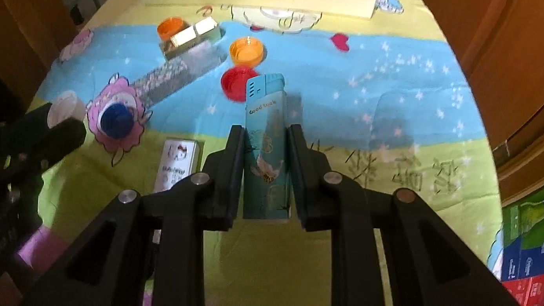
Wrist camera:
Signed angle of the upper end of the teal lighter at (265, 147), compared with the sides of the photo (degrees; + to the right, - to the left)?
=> -2
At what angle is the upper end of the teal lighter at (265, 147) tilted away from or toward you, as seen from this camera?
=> Away from me by 19°
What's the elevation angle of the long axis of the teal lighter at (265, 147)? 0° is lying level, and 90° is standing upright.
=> 5°
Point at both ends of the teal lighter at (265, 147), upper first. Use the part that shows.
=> (263, 74) and (267, 220)
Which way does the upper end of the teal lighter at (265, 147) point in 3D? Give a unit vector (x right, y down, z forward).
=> (-0.04, -0.96, 0.27)
